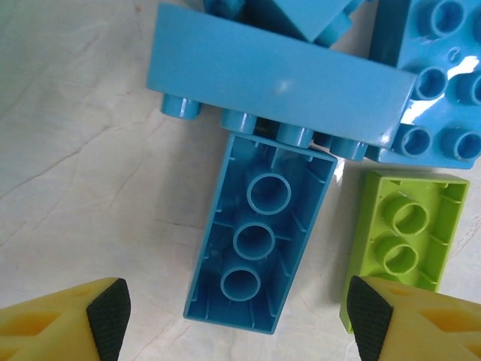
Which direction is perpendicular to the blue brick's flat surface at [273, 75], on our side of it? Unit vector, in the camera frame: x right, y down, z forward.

(0.05, 0.31, -0.95)

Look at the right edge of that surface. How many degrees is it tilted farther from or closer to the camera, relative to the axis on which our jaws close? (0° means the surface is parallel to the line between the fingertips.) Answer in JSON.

{"direction": "farther", "degrees": 2}

